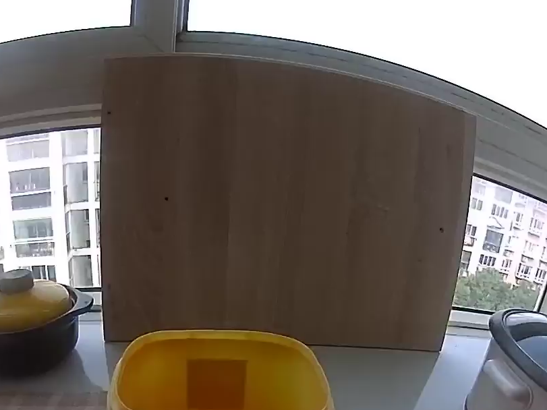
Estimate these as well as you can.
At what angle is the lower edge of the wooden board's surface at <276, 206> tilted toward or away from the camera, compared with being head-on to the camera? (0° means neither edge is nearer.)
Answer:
4 degrees away
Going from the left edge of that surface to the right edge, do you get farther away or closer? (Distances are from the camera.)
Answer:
farther away
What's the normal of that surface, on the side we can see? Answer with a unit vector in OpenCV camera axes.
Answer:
(0.20, 0.06, -0.98)
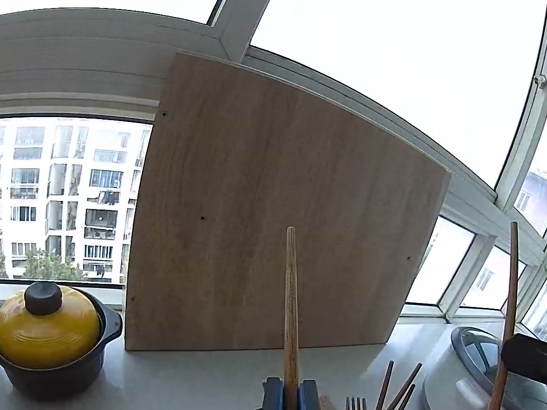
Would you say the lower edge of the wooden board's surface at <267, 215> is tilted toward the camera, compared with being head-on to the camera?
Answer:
no
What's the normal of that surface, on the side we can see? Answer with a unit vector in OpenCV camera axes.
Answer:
(0.41, 0.19, -0.89)
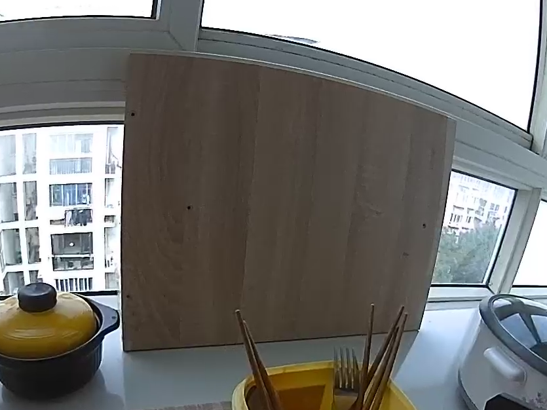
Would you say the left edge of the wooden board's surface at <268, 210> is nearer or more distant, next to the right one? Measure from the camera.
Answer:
nearer
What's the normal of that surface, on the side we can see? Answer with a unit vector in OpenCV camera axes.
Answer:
(0.39, 0.14, -0.91)
